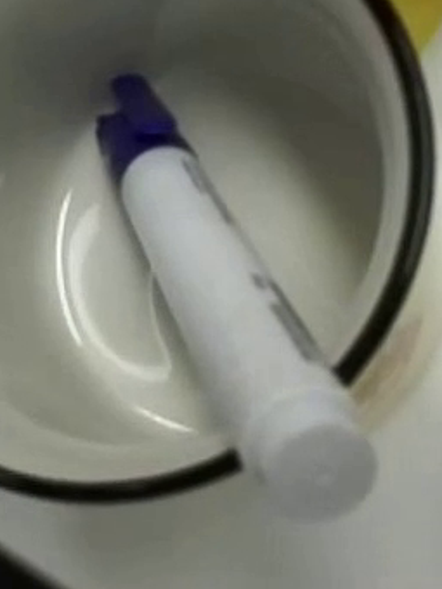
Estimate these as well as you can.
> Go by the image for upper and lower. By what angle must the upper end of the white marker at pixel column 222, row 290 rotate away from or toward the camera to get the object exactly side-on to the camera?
Turn it toward the camera by 63 deg.
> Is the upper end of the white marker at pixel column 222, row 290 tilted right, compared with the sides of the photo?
Nope.
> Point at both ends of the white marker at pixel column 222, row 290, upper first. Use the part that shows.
column 110, row 81 and column 341, row 514
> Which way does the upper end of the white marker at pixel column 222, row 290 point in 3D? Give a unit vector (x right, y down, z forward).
x=-0.23, y=-0.45, z=0.86
